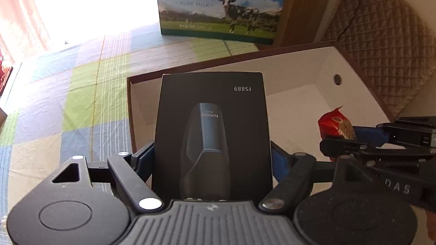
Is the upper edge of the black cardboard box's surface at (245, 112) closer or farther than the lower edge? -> farther
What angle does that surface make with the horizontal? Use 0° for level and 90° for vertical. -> 13°
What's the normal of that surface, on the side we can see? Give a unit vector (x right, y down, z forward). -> x=0.00, y=-0.31, z=-0.95
